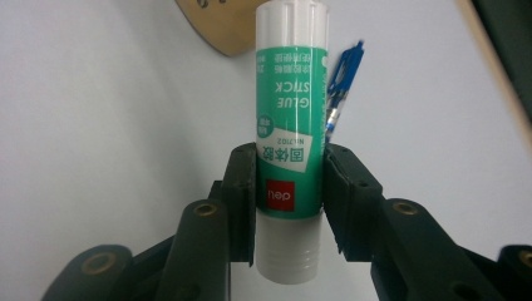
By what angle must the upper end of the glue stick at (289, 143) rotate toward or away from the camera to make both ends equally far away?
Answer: Turn it 13° away from the camera.
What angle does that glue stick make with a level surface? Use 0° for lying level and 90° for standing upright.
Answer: 21°.
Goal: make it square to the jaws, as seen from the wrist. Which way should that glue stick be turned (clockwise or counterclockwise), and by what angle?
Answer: Turn it 1° counterclockwise.
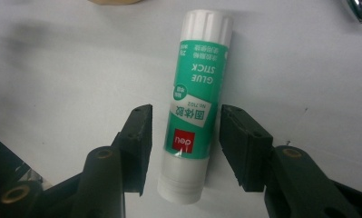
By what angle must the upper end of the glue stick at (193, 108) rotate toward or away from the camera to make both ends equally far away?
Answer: Turn it 9° away from the camera.
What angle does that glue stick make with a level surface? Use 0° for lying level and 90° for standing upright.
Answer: 0°.
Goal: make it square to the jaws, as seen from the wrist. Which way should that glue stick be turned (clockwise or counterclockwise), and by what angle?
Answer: Turn it 7° counterclockwise.
